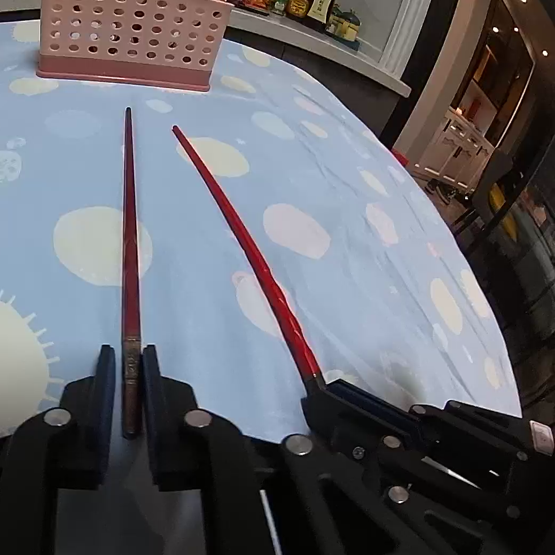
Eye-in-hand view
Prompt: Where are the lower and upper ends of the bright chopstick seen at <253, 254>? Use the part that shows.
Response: <317, 390> and <173, 126>

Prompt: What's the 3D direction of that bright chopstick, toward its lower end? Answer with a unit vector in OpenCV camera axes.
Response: (0.45, 0.81, -0.38)

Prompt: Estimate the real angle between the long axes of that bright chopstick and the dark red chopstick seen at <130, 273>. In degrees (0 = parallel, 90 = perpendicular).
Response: 13 deg

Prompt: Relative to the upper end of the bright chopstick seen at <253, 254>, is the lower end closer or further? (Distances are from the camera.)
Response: closer

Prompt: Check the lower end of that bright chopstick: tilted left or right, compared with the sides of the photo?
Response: right

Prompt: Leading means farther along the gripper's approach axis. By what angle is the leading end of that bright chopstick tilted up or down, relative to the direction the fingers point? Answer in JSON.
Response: {"direction": "up", "degrees": 39}

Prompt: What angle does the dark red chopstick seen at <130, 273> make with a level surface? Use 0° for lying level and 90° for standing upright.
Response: 1 deg

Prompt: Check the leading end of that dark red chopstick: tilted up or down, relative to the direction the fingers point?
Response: up

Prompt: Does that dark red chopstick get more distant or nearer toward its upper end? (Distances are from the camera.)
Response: more distant

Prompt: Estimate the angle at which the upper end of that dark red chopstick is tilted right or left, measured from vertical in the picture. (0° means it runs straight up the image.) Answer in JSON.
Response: {"direction": "left", "degrees": 1}

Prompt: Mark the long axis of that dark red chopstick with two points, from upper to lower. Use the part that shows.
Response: <128, 107> and <131, 439>

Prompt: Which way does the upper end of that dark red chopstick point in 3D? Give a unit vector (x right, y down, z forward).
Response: (-0.26, -0.82, 0.51)

